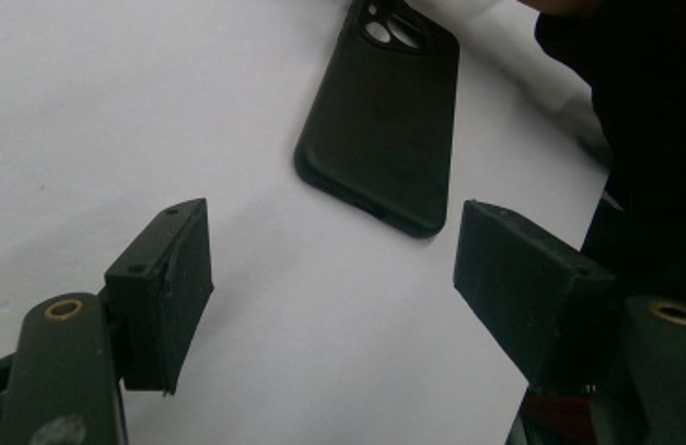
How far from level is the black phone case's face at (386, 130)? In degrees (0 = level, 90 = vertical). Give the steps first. Normal (right, down, forward): (0.46, -0.42, -0.78)
Up: (0.47, -0.42, -0.78)
Result: 1 deg
